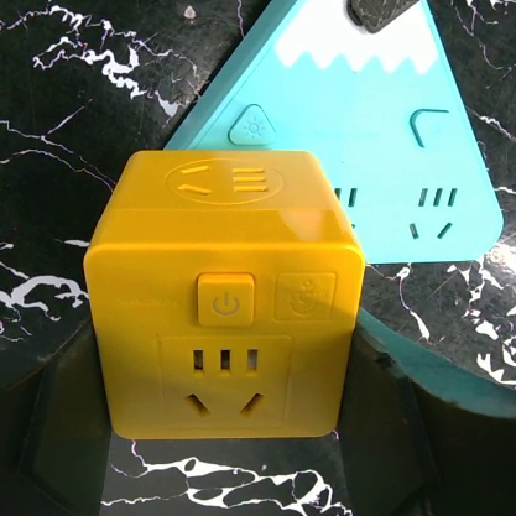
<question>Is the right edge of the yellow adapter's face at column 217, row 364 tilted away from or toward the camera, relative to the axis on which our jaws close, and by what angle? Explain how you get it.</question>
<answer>Normal (right, down, forward): (0.07, 0.51, -0.86)
Line between the fingertips: (1.00, 0.01, 0.05)
Result: away from the camera by 2 degrees</answer>
